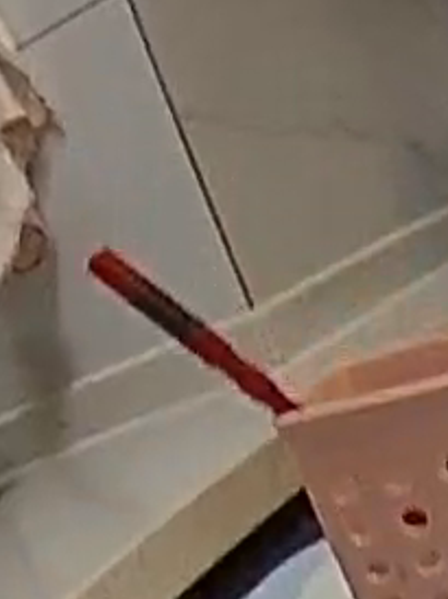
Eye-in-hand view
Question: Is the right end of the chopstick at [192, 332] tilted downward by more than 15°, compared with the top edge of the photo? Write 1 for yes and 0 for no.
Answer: 1

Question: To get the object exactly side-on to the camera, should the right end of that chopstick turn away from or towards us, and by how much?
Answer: turn it 5° towards us

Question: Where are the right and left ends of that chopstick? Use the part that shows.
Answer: [292, 413] and [91, 253]

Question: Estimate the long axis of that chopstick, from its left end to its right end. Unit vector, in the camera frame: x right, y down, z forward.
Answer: x=0.75, y=0.66, z=0.09

